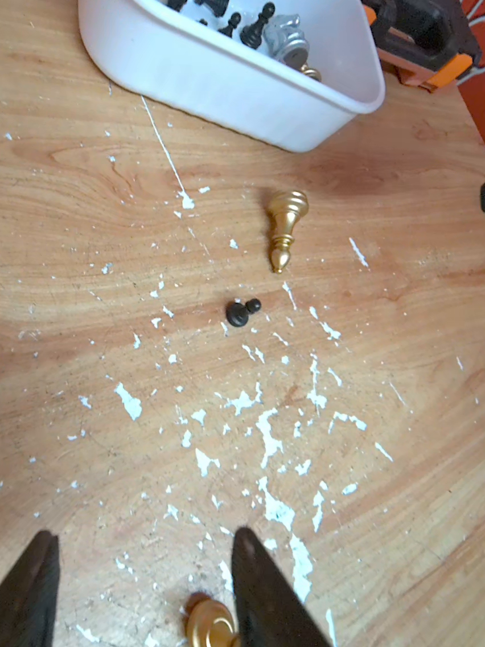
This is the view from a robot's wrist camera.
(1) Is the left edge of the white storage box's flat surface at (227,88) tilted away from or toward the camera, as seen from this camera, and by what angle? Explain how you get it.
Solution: Normal (right, down, forward): x=0.00, y=0.98, z=-0.19
Result: toward by 4 deg
